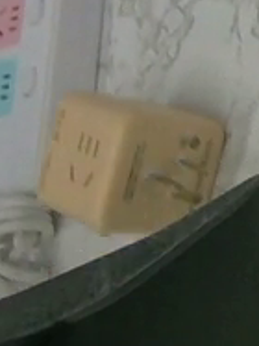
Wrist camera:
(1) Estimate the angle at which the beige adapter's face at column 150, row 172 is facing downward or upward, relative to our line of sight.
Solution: 16° down
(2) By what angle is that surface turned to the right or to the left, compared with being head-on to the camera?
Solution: 32° right
